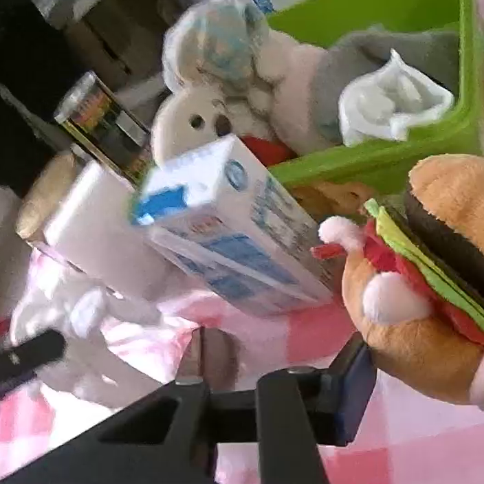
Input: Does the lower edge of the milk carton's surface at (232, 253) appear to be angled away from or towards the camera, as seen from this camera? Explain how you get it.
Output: Normal (right, down, forward): x=-0.18, y=0.82, z=-0.55
Result: Away from the camera
